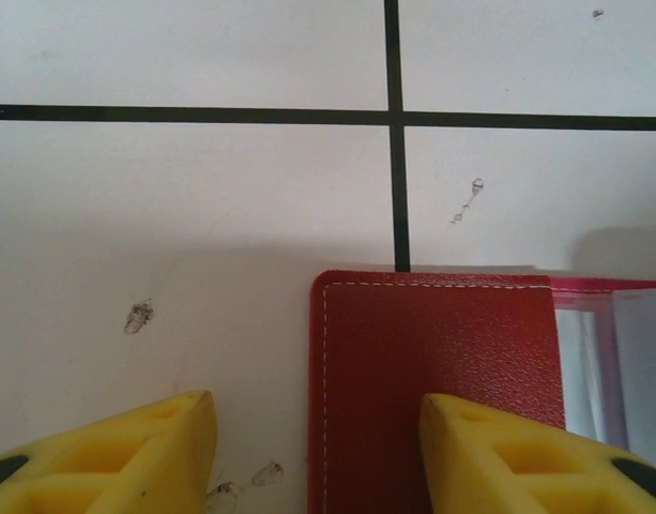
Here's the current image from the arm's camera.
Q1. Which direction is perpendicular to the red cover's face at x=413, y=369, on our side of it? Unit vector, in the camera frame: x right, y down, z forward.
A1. (0.06, -0.15, -0.99)

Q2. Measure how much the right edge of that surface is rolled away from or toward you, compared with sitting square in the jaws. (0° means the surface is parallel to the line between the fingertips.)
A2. 2 degrees away.

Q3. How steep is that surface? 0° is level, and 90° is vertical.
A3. 4 degrees.

